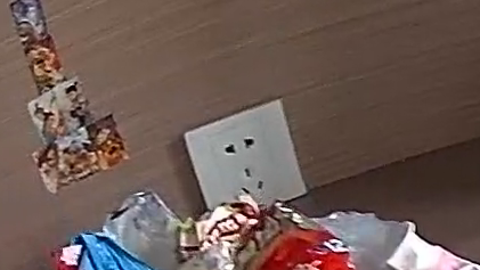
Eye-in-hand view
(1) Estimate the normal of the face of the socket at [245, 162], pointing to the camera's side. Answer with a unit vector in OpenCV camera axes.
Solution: x=-0.03, y=0.28, z=-0.96
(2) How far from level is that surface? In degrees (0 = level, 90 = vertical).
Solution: 90°
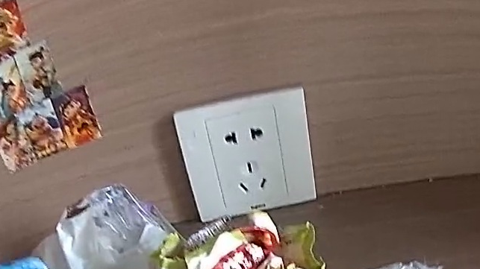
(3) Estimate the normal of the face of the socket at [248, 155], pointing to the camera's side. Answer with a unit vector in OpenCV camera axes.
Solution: x=0.01, y=0.32, z=-0.95
